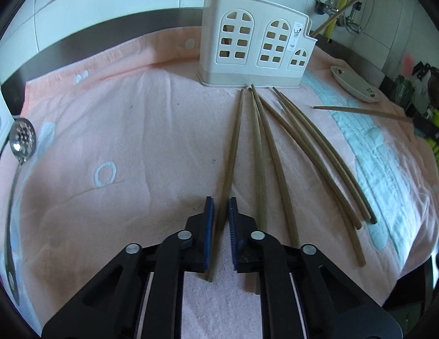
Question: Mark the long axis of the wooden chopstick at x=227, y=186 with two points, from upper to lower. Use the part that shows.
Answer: x=243, y=89 and x=208, y=281

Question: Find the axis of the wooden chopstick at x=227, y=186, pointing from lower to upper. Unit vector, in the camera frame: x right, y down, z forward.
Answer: x=0.18, y=-0.82, z=0.55

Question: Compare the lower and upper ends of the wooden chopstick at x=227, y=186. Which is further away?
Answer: The upper end.

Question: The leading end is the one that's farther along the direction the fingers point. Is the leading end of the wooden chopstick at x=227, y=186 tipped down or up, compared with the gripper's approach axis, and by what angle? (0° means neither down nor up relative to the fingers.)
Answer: Up by 38°.

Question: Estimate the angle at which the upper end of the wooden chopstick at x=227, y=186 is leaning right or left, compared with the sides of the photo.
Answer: Right by 10°.

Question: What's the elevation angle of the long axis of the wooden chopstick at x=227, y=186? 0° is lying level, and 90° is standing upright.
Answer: 1°.

